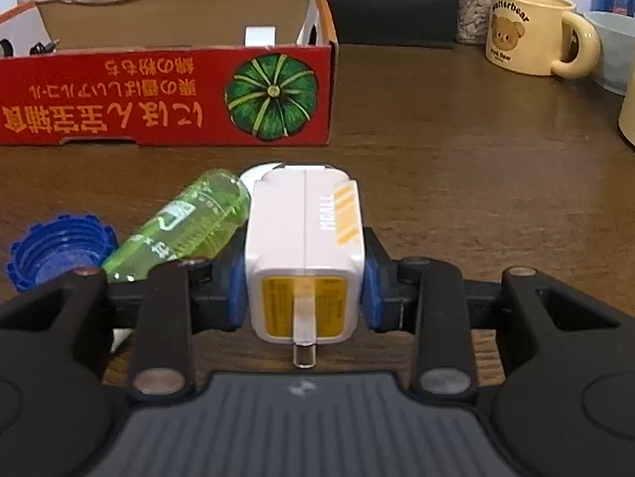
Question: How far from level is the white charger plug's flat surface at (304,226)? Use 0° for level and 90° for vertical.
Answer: 7 degrees

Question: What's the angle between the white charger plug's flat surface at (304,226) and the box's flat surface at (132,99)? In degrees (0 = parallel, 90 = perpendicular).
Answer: 86 degrees

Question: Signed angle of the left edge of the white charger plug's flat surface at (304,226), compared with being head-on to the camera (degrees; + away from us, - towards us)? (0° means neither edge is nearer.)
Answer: -1

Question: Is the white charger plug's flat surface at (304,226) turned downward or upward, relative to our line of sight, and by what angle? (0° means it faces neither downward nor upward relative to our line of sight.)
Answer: 45 degrees up

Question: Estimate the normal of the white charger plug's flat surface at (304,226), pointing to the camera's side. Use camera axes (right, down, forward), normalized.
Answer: [0.03, -0.69, -0.72]

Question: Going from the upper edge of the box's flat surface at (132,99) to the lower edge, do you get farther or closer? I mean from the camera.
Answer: Farther

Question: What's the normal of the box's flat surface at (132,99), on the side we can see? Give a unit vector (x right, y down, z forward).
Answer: [0.05, 0.67, -0.74]

